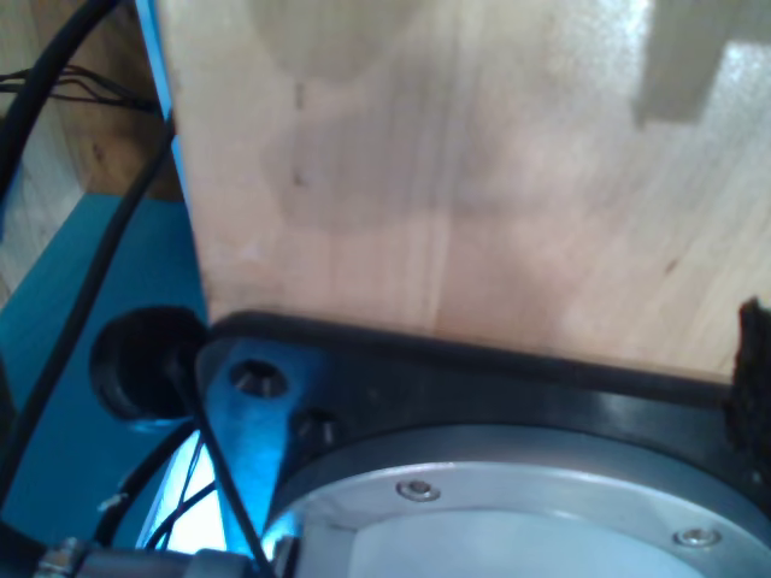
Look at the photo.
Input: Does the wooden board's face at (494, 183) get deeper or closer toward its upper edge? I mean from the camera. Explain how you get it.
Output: Normal (right, down, forward): x=-0.14, y=0.70, z=-0.70
Result: closer
